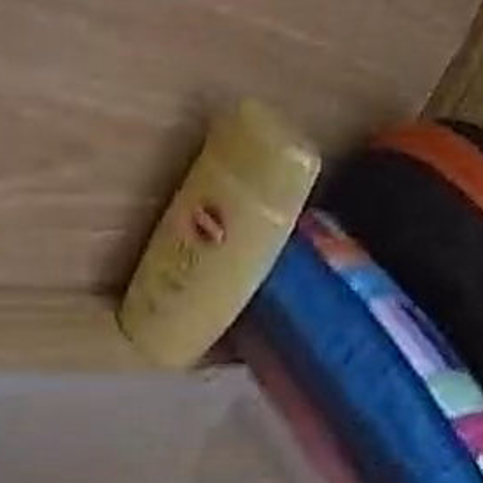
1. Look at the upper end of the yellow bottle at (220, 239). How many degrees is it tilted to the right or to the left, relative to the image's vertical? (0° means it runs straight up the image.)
30° right
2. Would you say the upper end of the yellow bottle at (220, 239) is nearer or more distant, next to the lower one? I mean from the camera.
nearer
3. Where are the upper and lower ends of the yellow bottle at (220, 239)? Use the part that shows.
(286, 118) and (149, 359)
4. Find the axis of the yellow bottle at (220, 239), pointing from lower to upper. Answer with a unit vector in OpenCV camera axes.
[0.50, -0.80, -0.35]
